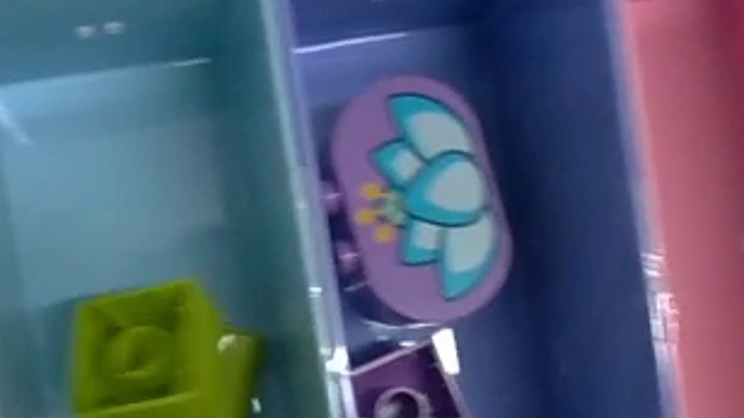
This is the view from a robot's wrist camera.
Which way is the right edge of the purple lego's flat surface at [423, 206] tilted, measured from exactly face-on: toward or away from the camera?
Away.

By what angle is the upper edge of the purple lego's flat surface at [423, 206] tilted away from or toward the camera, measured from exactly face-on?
Away by 9°.

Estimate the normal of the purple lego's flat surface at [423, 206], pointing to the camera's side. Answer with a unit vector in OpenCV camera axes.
x=0.19, y=-0.16, z=-0.97

